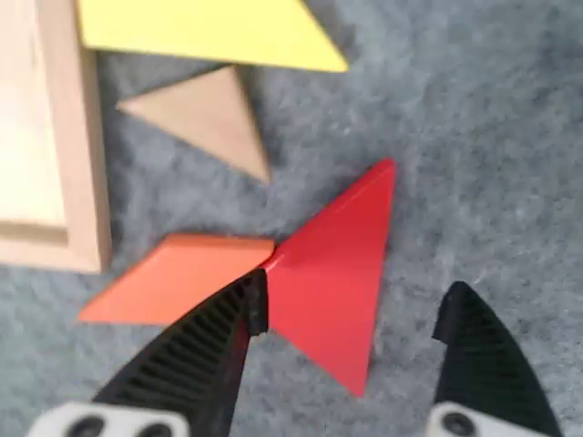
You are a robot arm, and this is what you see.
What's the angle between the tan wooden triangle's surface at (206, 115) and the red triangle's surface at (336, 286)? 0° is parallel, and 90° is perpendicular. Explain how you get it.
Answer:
Normal (right, down, forward): (-0.03, 0.41, -0.91)
Other normal: (-0.04, 0.47, -0.88)
Result: 4 degrees.
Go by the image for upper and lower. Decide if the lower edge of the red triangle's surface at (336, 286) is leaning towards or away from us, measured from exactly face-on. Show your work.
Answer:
Normal (right, down, forward): (-0.04, 0.47, -0.88)
Result: Away.
